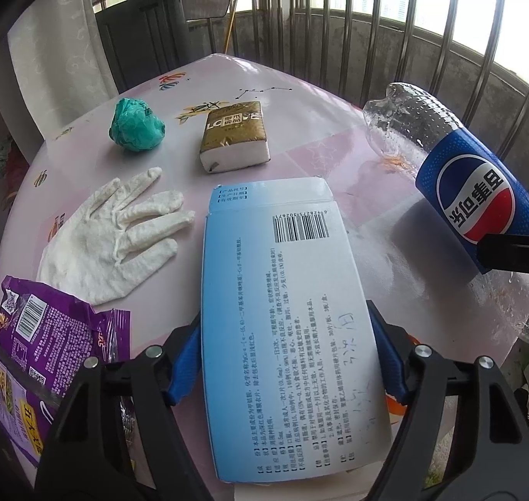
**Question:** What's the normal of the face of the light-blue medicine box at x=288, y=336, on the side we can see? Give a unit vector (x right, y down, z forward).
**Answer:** x=-0.08, y=-0.53, z=-0.84

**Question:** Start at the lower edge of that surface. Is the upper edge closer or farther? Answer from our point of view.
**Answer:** farther

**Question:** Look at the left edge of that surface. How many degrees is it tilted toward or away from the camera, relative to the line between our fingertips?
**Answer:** 0°

